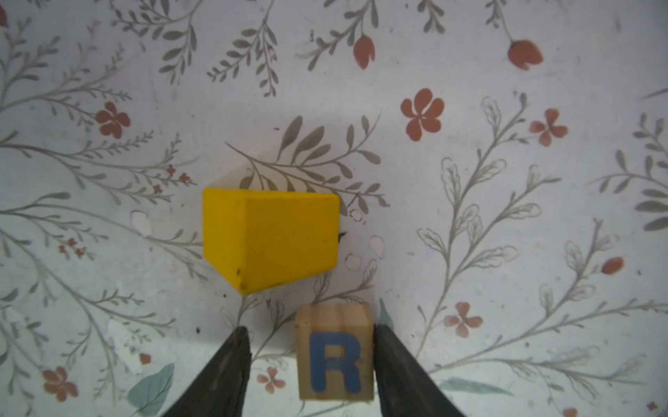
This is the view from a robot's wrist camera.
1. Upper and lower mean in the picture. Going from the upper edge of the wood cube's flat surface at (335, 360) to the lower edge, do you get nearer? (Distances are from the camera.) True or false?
false
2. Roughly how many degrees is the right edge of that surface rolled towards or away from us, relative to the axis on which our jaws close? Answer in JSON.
{"direction": "towards", "degrees": 5}
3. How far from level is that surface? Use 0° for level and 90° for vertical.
3 degrees
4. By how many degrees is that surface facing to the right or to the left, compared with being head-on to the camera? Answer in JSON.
{"direction": "none", "degrees": 0}
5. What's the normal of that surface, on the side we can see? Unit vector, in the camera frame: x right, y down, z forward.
(0.00, 0.07, -1.00)
